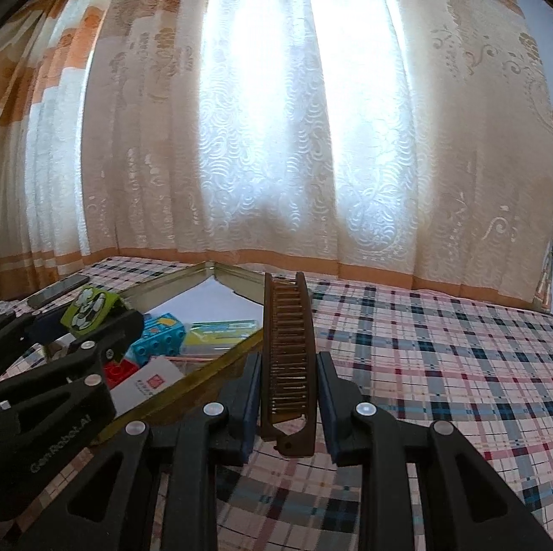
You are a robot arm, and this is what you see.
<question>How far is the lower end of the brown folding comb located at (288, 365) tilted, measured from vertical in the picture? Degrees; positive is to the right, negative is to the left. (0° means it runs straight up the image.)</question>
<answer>0</answer>
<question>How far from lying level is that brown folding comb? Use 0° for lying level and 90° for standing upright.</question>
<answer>26 degrees</answer>
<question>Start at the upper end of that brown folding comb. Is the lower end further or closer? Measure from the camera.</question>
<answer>Closer</answer>
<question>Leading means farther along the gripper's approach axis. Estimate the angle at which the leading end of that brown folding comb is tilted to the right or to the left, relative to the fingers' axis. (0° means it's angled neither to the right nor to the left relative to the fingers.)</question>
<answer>1 degree right</answer>
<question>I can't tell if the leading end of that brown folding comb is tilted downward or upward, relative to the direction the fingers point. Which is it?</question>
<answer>Up</answer>
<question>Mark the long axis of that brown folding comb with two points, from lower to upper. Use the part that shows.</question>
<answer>(287, 457) and (289, 272)</answer>
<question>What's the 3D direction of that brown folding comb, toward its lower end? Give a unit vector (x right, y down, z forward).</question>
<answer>[-0.04, 0.72, -0.69]</answer>
